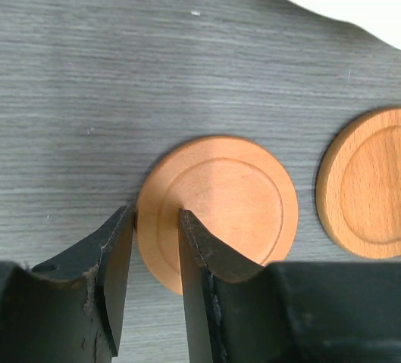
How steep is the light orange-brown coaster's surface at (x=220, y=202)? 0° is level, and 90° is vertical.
1 deg

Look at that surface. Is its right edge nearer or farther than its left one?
farther

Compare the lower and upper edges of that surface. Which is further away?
the lower edge

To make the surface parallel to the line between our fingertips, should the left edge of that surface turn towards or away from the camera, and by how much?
turn it 9 deg away from the camera

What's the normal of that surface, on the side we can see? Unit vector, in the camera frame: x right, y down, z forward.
(0.28, 0.18, -0.94)

